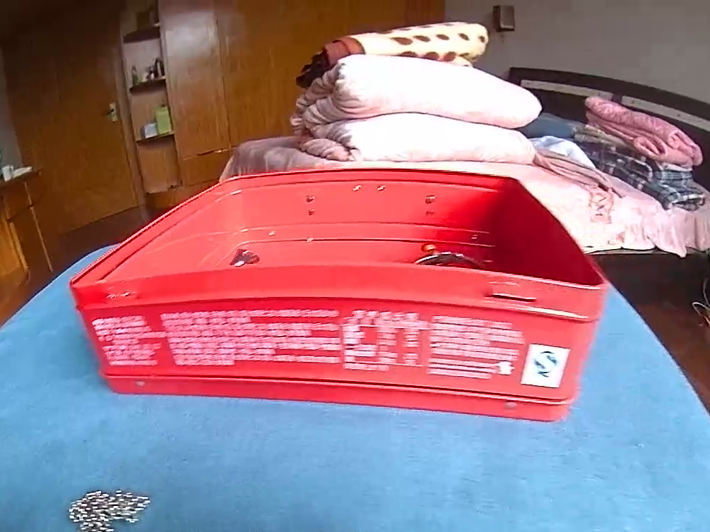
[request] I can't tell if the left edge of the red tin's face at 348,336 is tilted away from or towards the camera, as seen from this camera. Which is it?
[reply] away from the camera
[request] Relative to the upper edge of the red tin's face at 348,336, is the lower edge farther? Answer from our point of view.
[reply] yes
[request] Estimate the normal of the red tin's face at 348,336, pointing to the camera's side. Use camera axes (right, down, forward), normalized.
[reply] x=-0.15, y=0.37, z=-0.92
